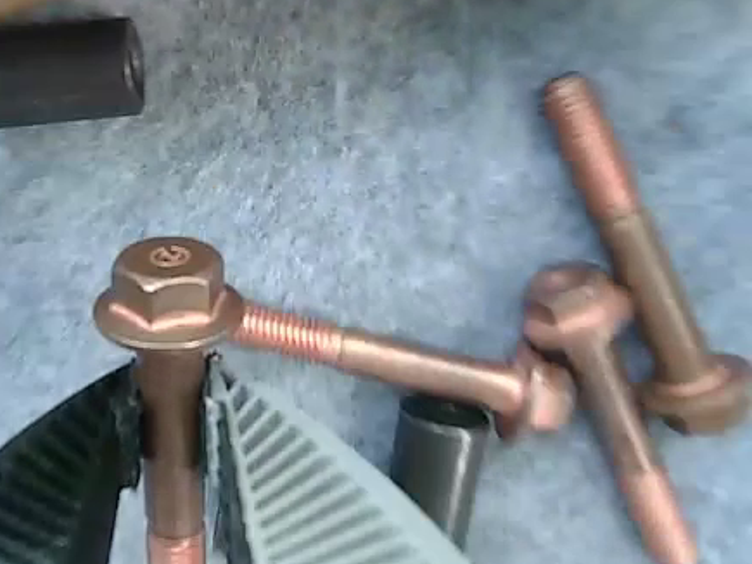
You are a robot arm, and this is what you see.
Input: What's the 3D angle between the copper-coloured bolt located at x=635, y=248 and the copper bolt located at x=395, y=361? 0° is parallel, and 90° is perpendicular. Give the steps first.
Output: Ends: upper x=556, y=79; lower x=720, y=431
Axis, lower to upper (right, down, forward): [-0.43, -0.87, -0.22]
Other ends: right x=572, y=408; left x=238, y=319
Other axis, left to right: [0.96, 0.25, 0.11]
Result: 49°.
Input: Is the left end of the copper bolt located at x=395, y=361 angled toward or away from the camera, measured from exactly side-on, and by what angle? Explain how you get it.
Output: Ends: left x=238, y=319; right x=572, y=408
Axis, right to left (right, down, forward): [-0.96, -0.25, -0.11]
Result: Toward the camera by 9°.
